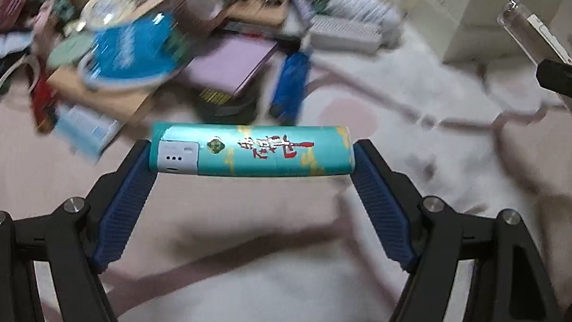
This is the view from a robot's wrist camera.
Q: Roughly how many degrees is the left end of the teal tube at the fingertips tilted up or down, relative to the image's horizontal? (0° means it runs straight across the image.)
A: Up by 3°.
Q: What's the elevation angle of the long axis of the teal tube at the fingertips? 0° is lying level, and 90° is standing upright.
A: 0°.
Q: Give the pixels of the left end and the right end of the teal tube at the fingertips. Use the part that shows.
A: (149, 144) and (355, 153)
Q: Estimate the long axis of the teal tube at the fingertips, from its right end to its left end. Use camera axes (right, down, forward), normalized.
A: [-0.99, -0.03, -0.14]
